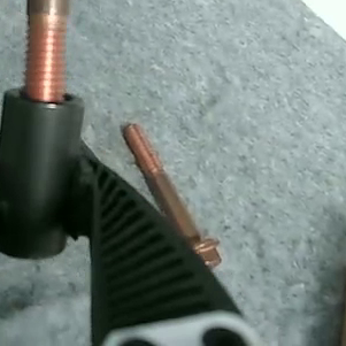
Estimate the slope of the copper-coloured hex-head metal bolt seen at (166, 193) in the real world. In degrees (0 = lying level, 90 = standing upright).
7 degrees.
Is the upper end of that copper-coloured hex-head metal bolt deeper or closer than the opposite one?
Deeper.
